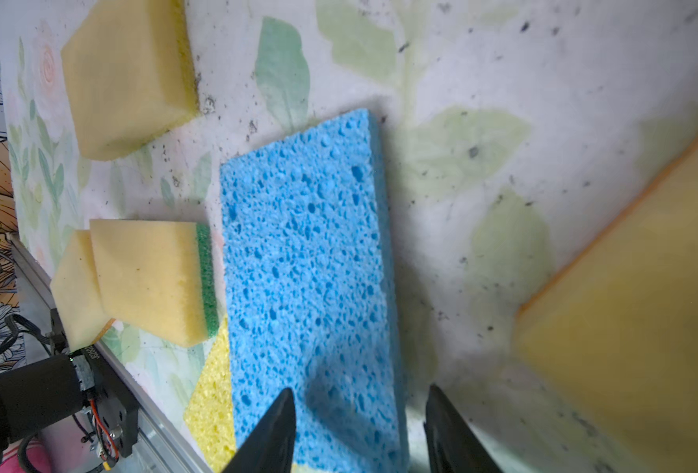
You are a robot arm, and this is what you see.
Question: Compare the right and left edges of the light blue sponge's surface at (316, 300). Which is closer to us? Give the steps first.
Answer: Normal (right, down, forward): (-0.46, -0.05, -0.88)
Result: the right edge

